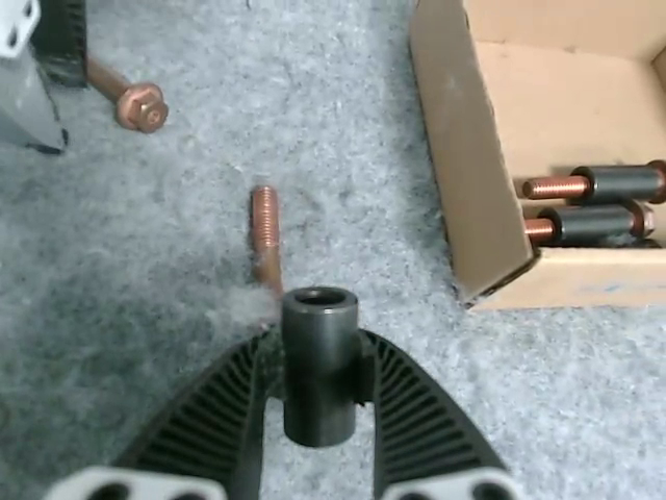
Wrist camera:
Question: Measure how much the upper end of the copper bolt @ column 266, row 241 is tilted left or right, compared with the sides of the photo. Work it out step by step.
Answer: Ends: upper column 262, row 185; lower column 270, row 296
Result: left by 4 degrees

